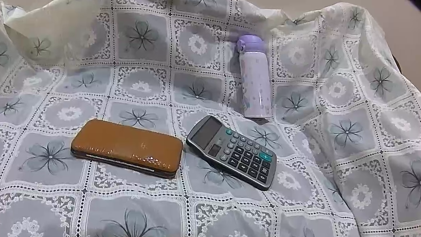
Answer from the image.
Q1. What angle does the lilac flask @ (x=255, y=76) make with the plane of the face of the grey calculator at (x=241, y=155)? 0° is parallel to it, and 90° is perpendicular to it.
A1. 56 deg

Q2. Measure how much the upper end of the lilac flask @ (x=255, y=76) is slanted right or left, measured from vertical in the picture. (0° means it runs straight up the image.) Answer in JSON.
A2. {"direction": "left", "degrees": 6}

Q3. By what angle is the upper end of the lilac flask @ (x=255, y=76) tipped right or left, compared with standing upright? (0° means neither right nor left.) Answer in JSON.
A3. {"direction": "left", "degrees": 29}

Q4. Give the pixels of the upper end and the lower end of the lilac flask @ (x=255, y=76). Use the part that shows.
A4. (x=249, y=34) and (x=258, y=119)

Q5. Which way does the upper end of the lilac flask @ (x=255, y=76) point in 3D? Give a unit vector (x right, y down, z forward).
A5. x=-0.06, y=-1.00, z=-0.03

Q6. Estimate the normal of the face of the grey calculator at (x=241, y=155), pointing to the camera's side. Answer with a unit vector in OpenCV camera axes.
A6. x=0.30, y=-0.84, z=-0.46

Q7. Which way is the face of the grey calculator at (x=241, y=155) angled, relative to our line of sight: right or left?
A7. Right

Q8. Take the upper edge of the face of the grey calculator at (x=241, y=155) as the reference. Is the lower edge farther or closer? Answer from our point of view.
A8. Closer

